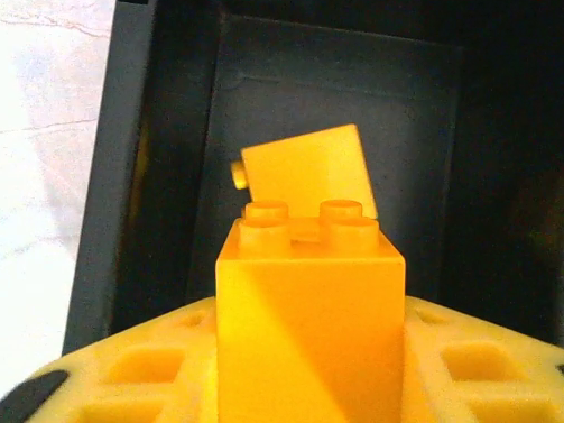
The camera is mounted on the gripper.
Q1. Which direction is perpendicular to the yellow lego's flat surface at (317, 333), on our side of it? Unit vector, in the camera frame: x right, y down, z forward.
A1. x=0.01, y=0.17, z=-0.99

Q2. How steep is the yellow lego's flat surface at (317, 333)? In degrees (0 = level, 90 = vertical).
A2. 6°

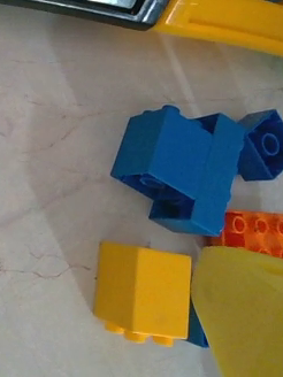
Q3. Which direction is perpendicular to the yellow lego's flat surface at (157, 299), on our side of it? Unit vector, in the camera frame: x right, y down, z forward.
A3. x=0.59, y=-0.05, z=-0.81

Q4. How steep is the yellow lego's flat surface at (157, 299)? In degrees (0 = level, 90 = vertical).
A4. 3°

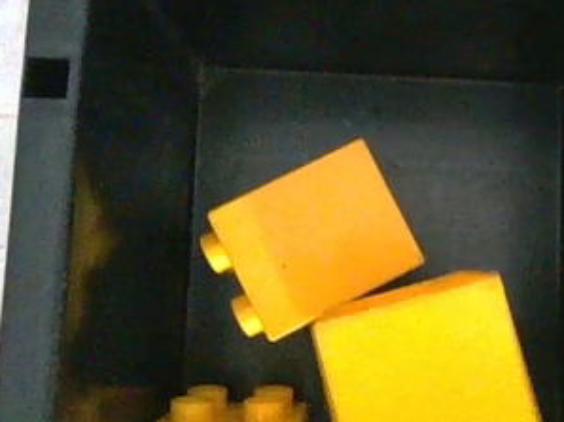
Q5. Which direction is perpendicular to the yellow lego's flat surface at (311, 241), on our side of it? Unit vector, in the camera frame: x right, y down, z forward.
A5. x=-0.10, y=-0.11, z=-0.99

